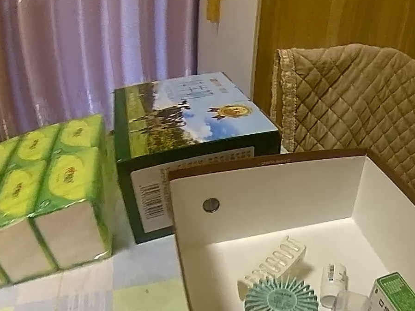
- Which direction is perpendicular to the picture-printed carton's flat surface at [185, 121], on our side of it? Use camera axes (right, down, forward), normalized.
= x=-0.06, y=-0.86, z=-0.51
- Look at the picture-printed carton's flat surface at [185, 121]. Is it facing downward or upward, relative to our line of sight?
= Upward
